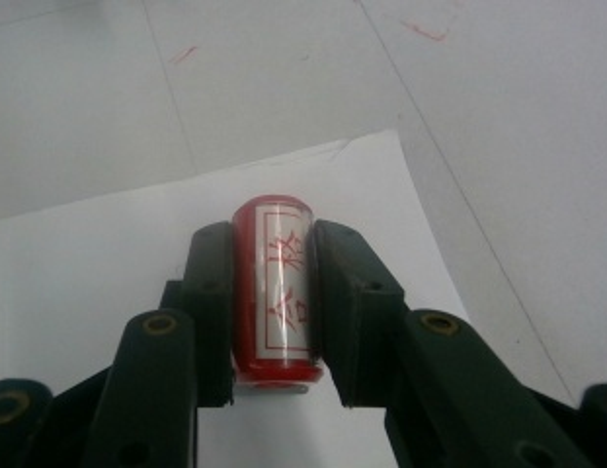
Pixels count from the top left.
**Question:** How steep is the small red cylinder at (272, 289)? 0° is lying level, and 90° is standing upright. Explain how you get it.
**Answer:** Ends: lower (274, 387); upper (269, 195)
Axis, upper to lower (right, down, forward): x=0.05, y=0.92, z=-0.39
Up: x=0.15, y=-0.34, z=-0.93
Result: 3 degrees

